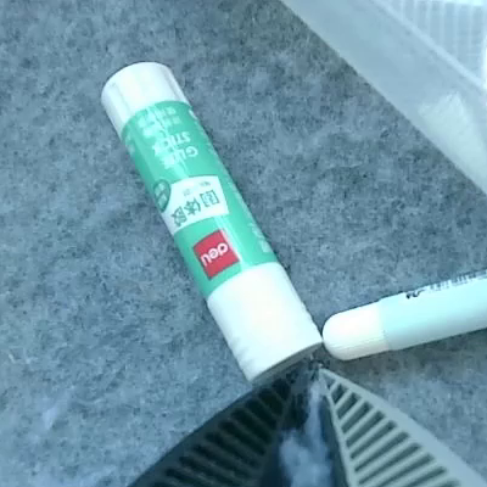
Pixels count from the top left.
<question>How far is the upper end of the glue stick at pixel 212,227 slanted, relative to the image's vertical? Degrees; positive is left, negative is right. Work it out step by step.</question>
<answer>Ends: upper 125,67; lower 288,368
Result: 28</answer>
